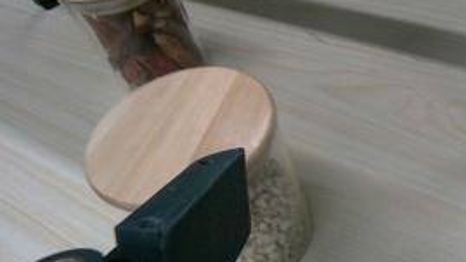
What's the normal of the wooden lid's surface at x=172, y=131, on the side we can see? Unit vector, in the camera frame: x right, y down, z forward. x=-0.32, y=-0.65, z=-0.69
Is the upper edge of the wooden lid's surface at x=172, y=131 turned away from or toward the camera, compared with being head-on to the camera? away
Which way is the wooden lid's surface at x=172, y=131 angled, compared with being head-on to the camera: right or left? left
